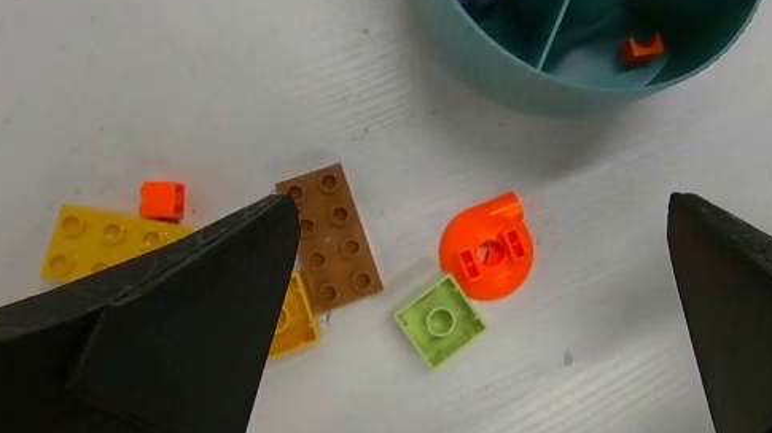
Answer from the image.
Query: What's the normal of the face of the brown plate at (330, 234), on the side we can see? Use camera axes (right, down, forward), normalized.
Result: [-0.01, -0.02, -1.00]
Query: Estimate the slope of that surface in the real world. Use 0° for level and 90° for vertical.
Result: 2 degrees
